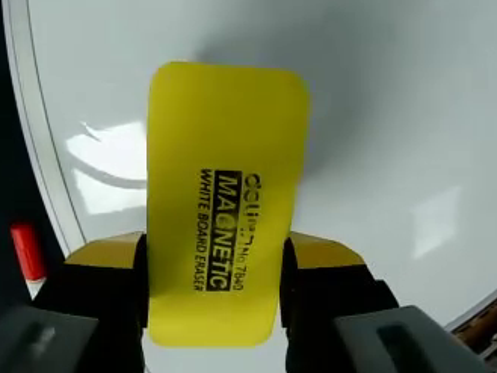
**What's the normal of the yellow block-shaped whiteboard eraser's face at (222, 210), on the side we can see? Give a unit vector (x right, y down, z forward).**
(0.15, 0.28, -0.95)

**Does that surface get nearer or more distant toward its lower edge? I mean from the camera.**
more distant

